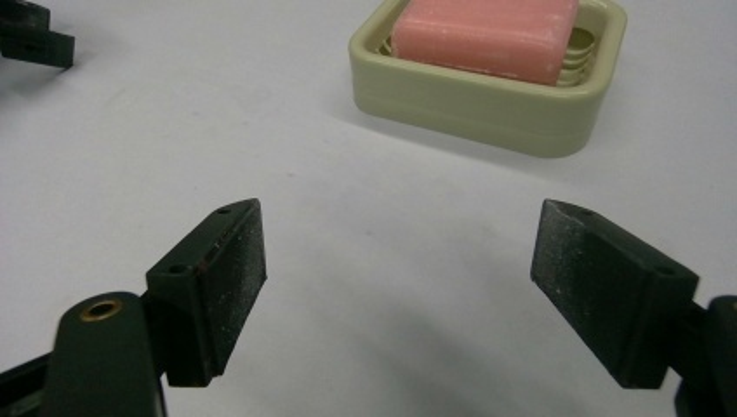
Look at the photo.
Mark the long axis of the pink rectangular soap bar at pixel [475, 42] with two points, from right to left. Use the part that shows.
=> [565, 52] and [391, 33]
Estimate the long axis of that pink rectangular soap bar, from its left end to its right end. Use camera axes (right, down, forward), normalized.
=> x=0.91, y=0.25, z=-0.33
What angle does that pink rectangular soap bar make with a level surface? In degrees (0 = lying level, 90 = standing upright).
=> 0 degrees
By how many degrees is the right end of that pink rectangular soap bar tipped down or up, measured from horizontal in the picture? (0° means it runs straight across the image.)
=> down by 6 degrees
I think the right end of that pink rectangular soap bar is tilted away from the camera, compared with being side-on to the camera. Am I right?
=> no
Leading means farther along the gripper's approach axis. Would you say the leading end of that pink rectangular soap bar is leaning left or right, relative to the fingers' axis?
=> left
